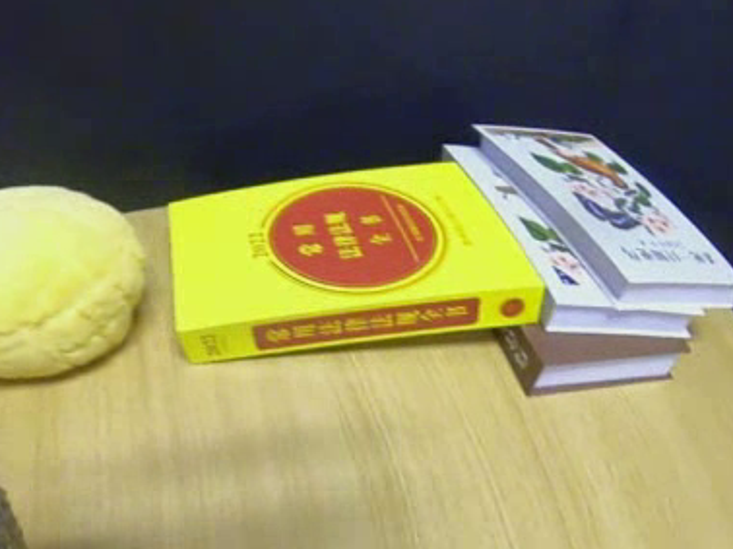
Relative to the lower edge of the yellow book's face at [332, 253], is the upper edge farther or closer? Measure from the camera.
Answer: farther
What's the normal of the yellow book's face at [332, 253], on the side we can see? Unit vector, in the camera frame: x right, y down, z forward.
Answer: (-0.05, -0.74, -0.67)
